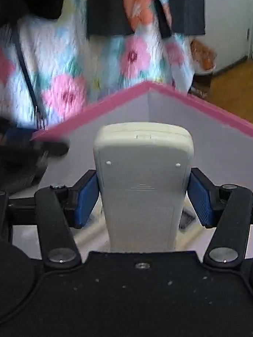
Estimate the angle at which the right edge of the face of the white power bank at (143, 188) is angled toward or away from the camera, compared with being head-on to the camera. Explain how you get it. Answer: Normal (right, down, forward): [-0.05, 0.60, -0.80]
Result: 0°
